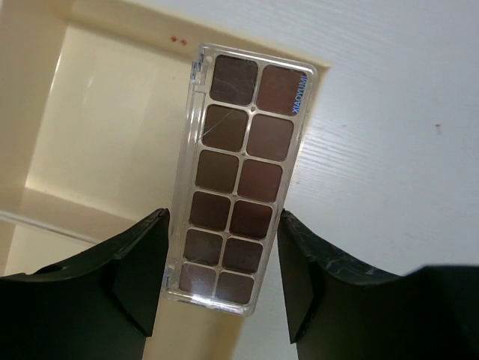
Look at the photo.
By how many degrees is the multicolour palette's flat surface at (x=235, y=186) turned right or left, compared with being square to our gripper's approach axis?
5° left.
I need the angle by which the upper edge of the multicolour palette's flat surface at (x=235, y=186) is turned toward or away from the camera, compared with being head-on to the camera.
15° toward the camera.
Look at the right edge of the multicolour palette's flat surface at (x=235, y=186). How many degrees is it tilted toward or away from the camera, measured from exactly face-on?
4° toward the camera.
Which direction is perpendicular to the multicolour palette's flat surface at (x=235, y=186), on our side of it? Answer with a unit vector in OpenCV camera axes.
(-0.06, 0.23, -0.97)
